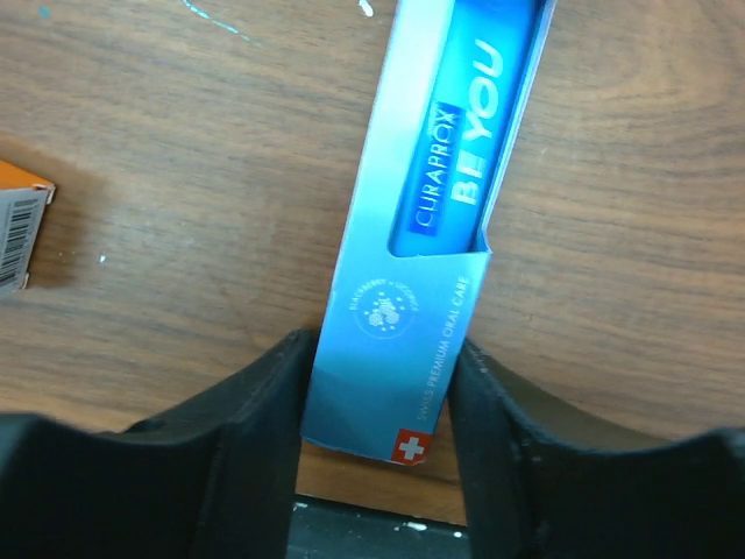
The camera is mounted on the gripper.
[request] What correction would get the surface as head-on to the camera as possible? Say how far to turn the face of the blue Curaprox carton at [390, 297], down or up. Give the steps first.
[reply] Normal (right, down, forward): x=-0.01, y=0.23, z=-0.97
Result: turn it 16° up
